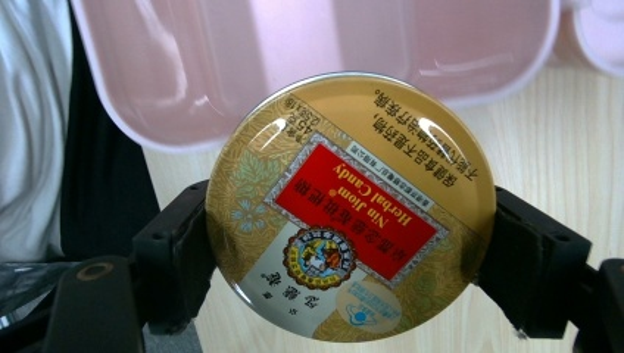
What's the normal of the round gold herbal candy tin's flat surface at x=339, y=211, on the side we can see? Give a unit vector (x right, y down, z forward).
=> [-0.04, 0.27, -0.96]
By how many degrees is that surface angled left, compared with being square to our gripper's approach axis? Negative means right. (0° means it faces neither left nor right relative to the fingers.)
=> 2
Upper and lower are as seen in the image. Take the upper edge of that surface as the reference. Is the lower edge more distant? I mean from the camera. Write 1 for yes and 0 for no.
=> 1
